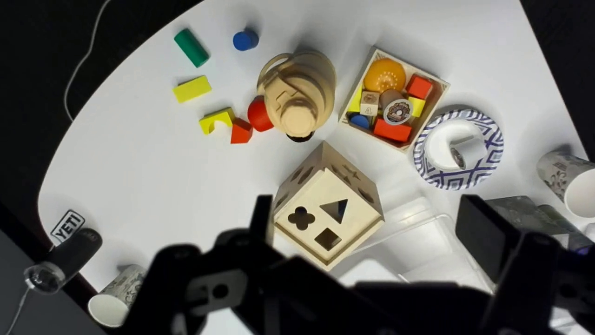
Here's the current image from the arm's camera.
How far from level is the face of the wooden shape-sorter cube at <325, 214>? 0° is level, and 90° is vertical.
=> 1 degree
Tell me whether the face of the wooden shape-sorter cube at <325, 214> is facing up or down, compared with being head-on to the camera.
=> down
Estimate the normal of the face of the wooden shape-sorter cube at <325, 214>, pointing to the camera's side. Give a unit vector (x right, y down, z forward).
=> x=-0.14, y=0.35, z=-0.93
